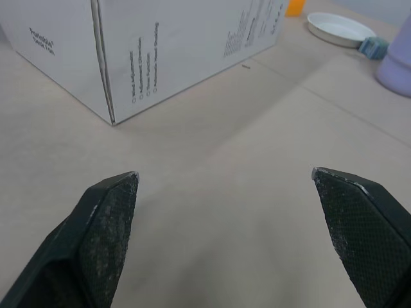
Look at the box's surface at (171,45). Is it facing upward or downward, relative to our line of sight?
down
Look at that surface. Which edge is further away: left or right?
right
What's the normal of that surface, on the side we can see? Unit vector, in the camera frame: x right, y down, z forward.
[0.76, 0.56, -0.33]
